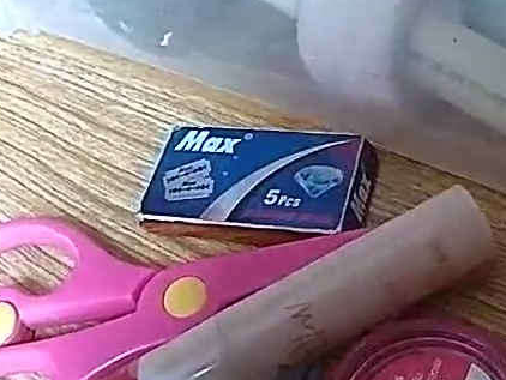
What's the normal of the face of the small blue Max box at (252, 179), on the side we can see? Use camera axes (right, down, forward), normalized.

(-0.23, -0.62, -0.75)

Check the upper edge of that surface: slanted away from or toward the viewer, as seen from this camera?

Away.

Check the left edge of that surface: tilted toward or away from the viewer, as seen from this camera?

Away.

